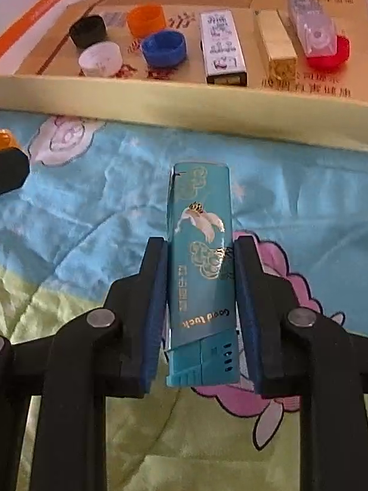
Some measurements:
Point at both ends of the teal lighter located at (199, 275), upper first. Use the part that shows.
(195, 162) and (204, 386)
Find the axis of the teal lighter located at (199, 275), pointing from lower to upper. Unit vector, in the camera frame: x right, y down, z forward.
(-0.02, -0.94, 0.33)
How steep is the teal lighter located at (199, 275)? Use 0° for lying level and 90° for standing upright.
7°
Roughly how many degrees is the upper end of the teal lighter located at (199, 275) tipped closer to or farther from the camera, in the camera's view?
farther by 16°
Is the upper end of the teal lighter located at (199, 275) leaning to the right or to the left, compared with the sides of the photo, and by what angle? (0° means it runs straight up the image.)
left by 2°
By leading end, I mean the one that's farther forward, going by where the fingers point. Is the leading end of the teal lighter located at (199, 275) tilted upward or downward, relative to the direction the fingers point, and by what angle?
up by 41°
